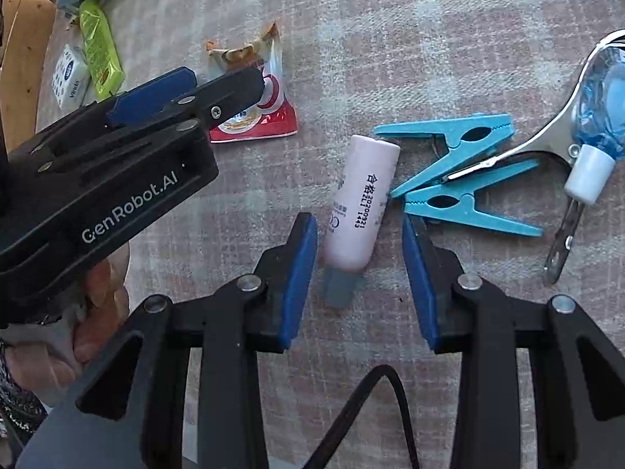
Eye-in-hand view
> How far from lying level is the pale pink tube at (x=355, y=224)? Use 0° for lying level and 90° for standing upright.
5°
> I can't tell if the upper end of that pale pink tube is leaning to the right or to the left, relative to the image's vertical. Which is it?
right
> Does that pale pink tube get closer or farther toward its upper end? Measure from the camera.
closer
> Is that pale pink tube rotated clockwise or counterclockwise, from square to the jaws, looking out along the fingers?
CW
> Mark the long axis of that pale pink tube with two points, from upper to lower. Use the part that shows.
(x=377, y=139) and (x=332, y=307)
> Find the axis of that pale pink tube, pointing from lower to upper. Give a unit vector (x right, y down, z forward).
[0.22, -0.91, -0.36]
